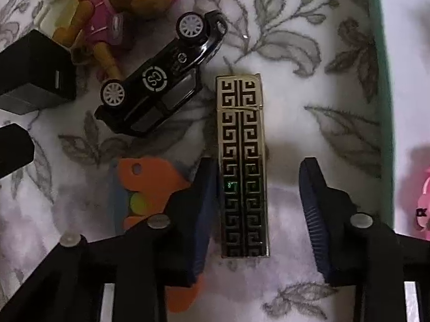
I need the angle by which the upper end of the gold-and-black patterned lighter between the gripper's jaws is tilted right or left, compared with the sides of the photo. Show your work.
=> Ends: upper (236, 74); lower (249, 258)
Result: 4° left
